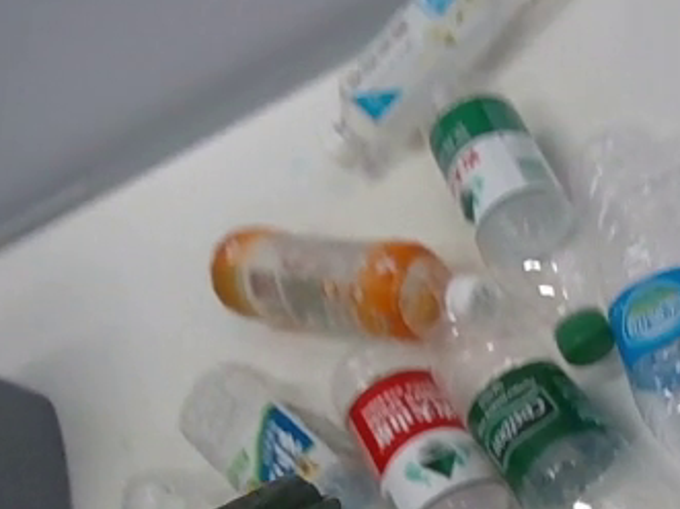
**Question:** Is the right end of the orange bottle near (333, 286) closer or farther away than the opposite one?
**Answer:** closer

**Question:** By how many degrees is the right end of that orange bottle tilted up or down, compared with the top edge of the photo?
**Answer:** 7° down

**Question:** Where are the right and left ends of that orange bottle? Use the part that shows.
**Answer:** (446, 300) and (211, 270)

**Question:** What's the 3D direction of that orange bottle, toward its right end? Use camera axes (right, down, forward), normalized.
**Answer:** (0.70, 0.06, -0.71)

